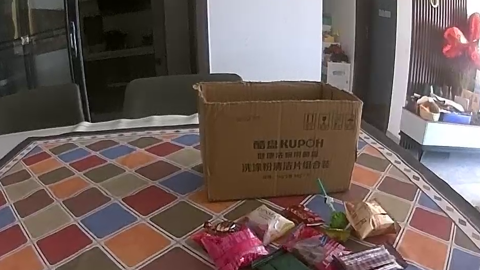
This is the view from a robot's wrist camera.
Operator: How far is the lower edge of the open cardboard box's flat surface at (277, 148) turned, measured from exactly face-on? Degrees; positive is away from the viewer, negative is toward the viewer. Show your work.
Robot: Normal (right, down, forward): (0.14, 0.36, -0.92)
Result: 24
